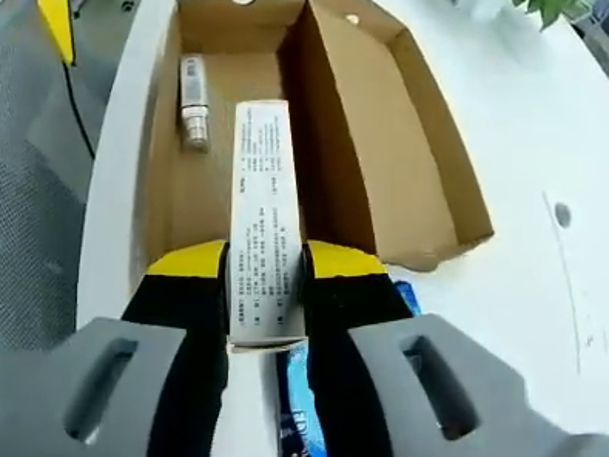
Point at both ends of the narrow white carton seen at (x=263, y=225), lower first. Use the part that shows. (x=262, y=347) and (x=265, y=100)
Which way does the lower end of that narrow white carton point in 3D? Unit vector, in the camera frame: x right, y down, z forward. [0.06, 0.93, -0.37]
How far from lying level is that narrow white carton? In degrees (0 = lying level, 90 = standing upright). 6 deg
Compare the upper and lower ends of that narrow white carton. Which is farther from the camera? upper
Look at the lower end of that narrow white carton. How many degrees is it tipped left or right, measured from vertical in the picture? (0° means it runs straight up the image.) left by 1 deg
